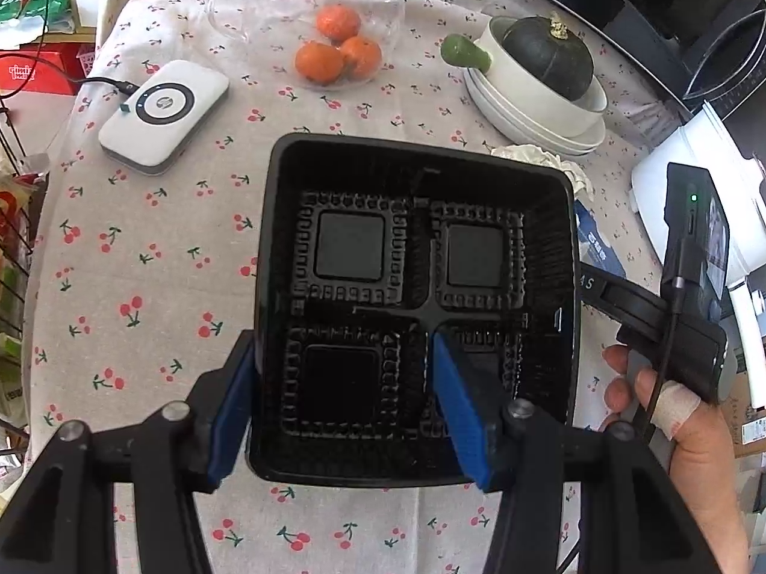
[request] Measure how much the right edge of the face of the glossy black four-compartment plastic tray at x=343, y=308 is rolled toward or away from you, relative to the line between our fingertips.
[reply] 4 deg away.
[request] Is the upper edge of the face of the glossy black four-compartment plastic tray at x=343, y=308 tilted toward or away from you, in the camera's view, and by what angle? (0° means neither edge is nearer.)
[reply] 2 deg away.
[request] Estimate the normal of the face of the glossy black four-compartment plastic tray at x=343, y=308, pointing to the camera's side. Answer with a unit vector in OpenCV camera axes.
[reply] x=0.18, y=-0.09, z=-0.98
